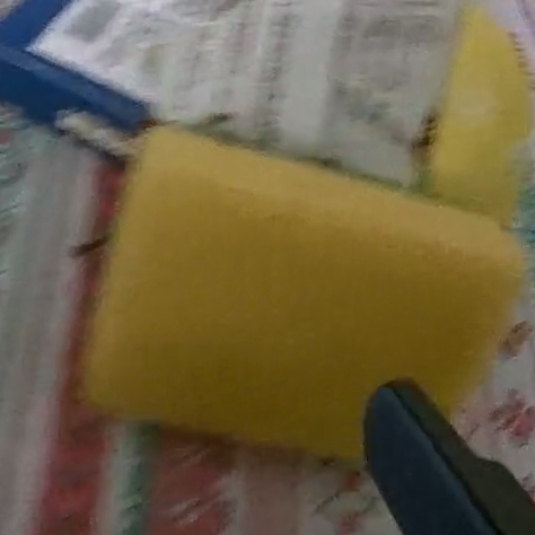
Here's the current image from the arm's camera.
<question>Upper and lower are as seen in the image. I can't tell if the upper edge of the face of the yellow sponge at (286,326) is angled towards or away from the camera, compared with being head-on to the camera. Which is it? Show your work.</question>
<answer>Normal (right, down, forward): [0.08, 0.45, -0.89]
Result: towards the camera</answer>
